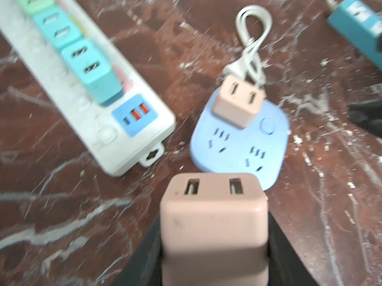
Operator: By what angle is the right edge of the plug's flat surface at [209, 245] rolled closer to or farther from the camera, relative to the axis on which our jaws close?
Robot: 0 deg
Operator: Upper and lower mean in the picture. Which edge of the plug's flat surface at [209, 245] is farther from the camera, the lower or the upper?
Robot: Lower
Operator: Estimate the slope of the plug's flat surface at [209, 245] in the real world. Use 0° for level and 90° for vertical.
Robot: 33 deg
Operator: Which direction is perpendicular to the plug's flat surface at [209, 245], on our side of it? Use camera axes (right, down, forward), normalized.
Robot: x=-0.13, y=0.28, z=-0.95
